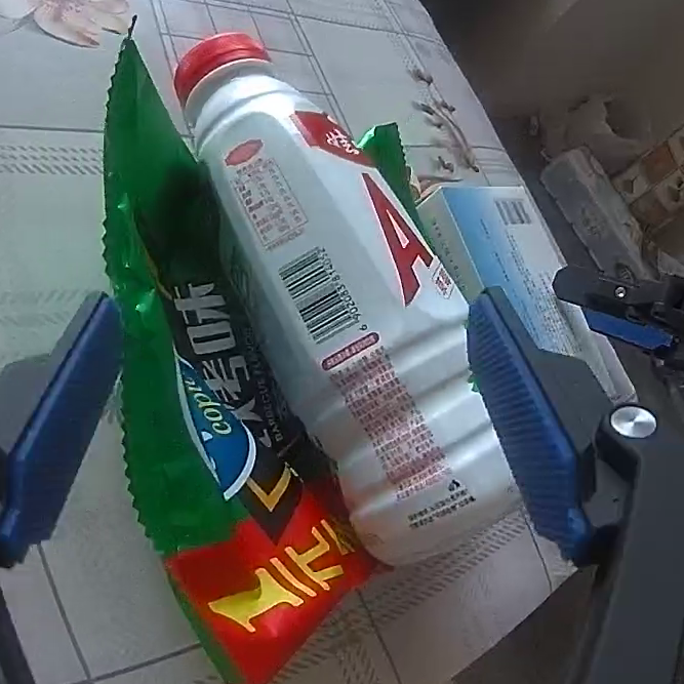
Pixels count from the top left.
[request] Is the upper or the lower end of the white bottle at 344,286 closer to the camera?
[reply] lower
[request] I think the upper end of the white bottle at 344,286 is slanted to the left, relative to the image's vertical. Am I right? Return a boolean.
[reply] true
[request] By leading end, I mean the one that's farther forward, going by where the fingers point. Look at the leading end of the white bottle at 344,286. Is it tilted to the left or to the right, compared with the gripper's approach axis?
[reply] left
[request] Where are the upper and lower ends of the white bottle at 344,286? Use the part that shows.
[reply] 208,38 and 483,528
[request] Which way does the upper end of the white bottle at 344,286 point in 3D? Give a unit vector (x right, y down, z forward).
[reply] (-0.47, -0.86, 0.20)
